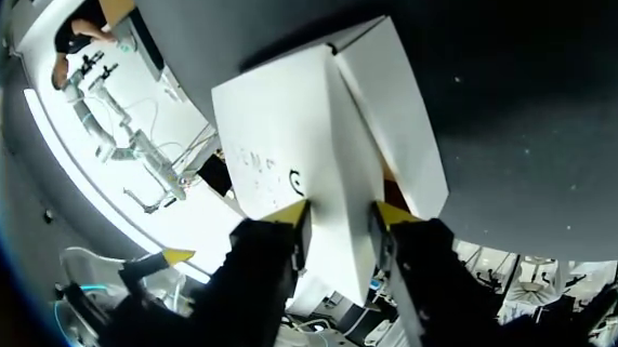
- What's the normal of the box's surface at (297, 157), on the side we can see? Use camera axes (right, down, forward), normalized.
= [-0.77, 0.39, -0.51]
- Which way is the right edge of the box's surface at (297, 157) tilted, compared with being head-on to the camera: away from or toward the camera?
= toward
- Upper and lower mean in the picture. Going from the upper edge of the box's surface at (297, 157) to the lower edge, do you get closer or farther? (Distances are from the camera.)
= farther
